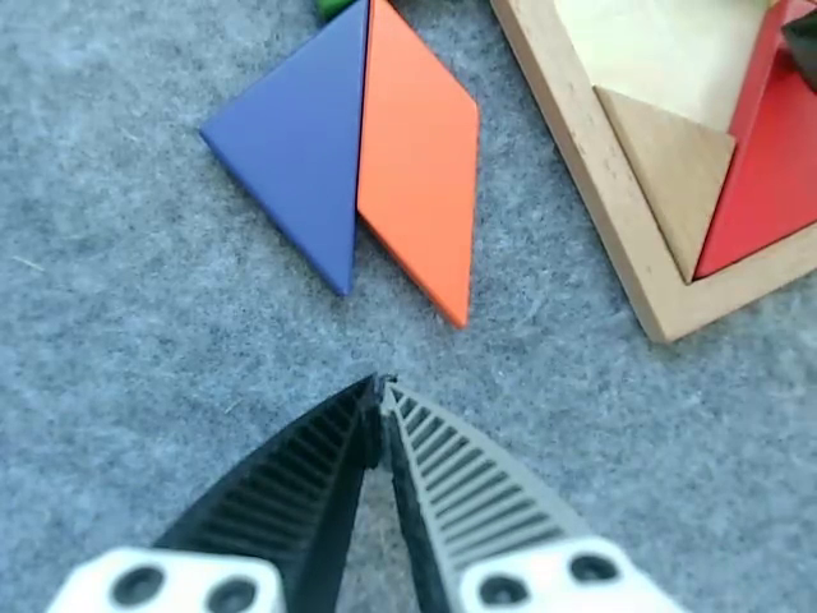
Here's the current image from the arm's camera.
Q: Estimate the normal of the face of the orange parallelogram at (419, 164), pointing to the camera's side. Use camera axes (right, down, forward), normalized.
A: [0.09, -0.04, -0.99]
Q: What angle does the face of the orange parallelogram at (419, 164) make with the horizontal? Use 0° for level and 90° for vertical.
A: 1°
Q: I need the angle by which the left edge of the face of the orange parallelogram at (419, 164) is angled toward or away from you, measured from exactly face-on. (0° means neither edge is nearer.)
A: 7° toward
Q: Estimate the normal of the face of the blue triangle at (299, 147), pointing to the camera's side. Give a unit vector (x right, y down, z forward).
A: [0.08, -0.04, -1.00]
